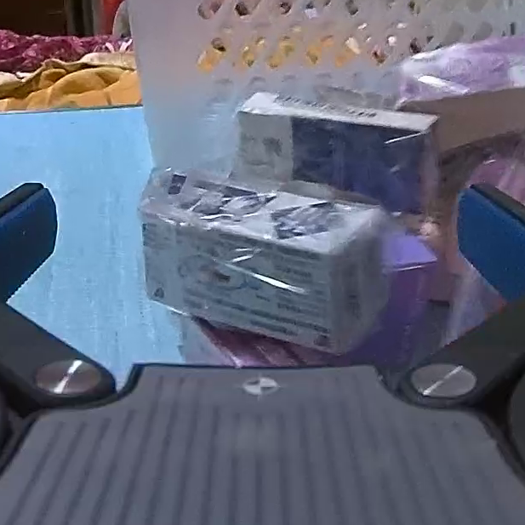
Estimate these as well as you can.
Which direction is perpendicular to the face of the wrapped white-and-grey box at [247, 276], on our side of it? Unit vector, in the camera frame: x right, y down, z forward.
(-0.44, 0.46, -0.77)
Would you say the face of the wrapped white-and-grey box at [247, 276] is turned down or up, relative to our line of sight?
Down
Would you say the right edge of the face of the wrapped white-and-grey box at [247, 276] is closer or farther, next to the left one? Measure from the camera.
Closer
